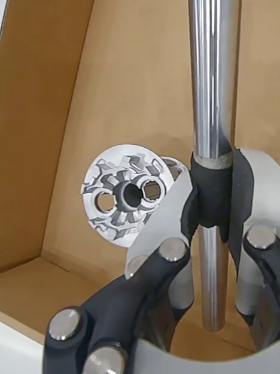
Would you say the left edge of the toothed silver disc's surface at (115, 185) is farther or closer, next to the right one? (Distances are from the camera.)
farther
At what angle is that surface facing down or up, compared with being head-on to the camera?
down by 10°
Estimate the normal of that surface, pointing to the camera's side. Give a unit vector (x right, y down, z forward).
x=-0.31, y=0.16, z=-0.94
